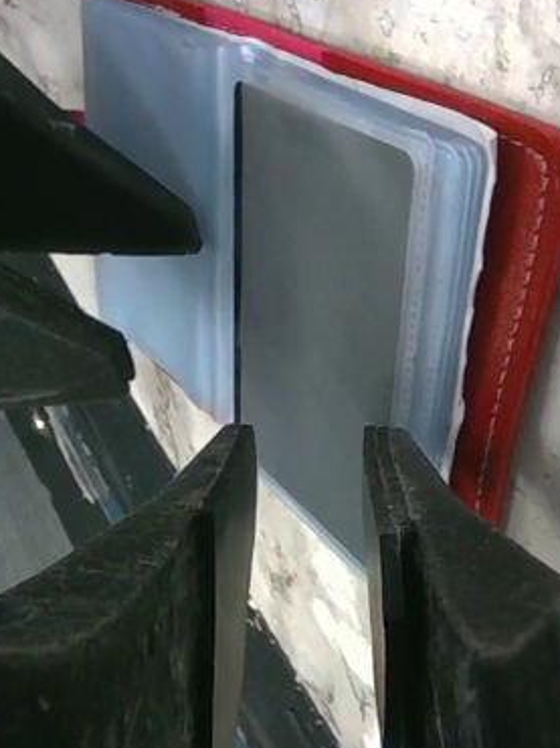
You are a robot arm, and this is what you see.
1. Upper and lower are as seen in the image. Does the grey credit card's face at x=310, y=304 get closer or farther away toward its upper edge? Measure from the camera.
Closer.
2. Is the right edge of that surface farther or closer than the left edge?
Closer.
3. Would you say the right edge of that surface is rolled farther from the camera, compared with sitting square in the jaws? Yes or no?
No.
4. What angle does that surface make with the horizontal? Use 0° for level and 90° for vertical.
1°.
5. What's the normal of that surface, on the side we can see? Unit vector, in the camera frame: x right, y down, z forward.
x=-0.83, y=0.27, z=-0.49
